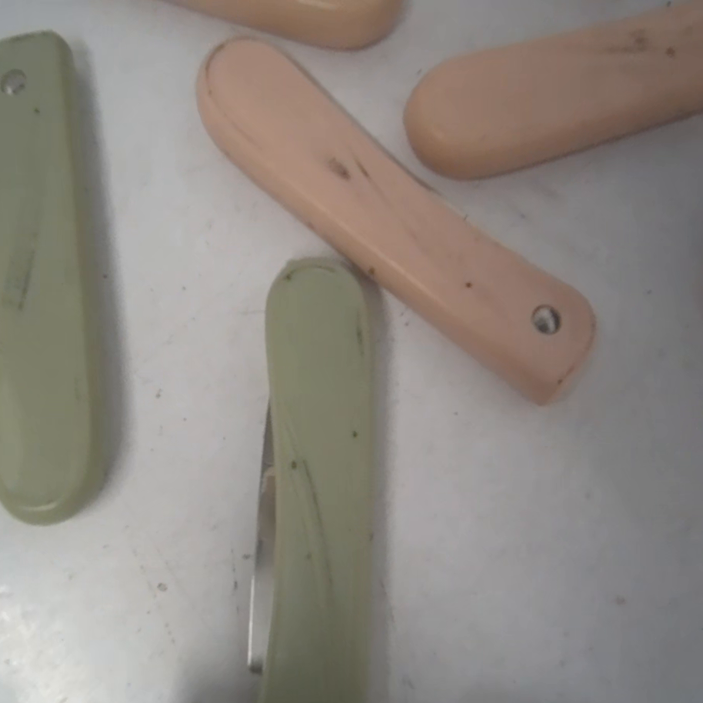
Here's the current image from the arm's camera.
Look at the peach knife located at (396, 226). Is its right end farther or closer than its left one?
Closer.
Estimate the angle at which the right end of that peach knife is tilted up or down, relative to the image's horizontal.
38° down.
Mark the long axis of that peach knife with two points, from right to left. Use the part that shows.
(580, 372) and (199, 71)
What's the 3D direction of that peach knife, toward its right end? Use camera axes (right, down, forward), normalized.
(0.79, 0.60, -0.12)
